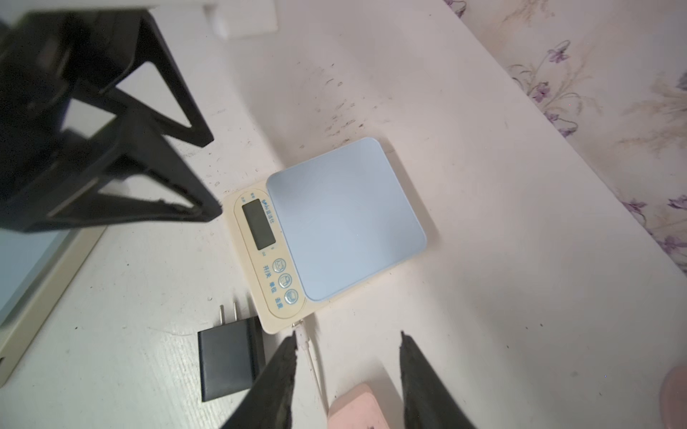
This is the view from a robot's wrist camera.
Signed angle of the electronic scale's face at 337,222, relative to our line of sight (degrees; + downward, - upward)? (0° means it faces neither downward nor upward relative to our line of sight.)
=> -14
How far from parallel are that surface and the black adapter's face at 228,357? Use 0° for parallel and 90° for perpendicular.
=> 2 degrees
